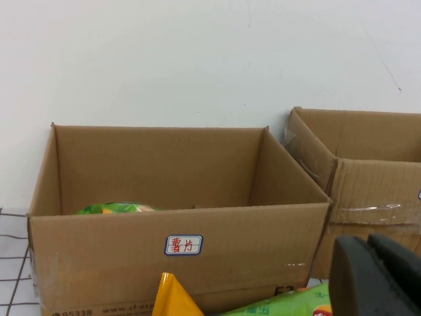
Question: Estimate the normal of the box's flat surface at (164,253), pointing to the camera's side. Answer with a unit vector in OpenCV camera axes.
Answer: (0.25, 0.47, -0.84)

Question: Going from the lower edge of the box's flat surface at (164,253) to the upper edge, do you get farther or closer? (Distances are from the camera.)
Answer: closer

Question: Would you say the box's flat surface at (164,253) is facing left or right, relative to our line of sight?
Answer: right

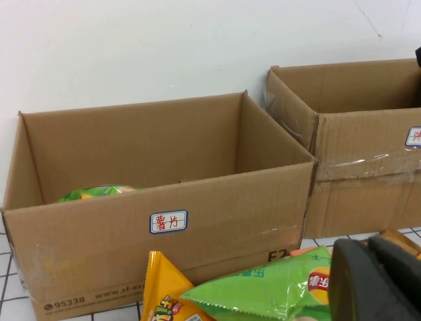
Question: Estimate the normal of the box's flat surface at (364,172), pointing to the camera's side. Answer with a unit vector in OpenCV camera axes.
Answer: (0.16, 0.53, -0.83)

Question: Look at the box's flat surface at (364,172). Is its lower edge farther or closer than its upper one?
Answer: farther

